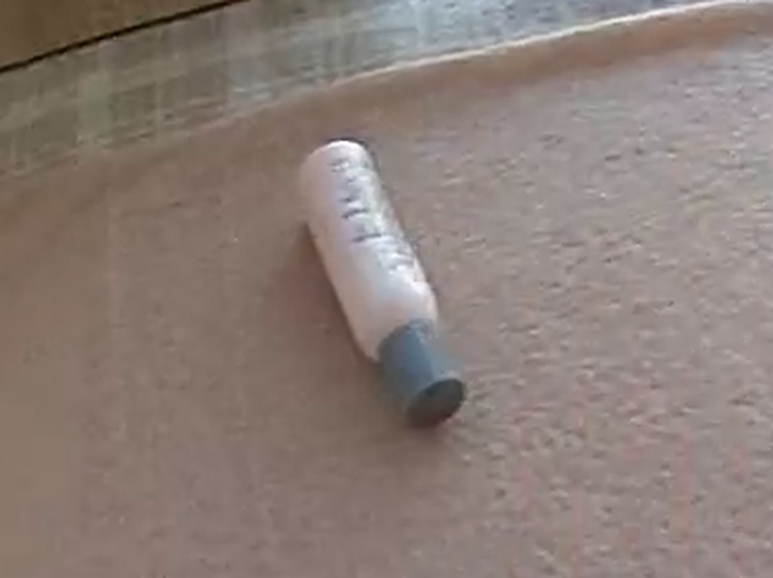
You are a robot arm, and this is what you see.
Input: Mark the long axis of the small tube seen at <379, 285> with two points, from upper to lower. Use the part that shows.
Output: <320, 147> and <444, 420>
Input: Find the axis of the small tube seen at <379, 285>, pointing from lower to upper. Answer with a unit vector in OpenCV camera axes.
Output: (-0.38, -0.73, 0.57)
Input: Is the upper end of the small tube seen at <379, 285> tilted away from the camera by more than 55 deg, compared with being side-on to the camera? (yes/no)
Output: No.
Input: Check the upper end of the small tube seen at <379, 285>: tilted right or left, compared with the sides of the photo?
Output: Left.
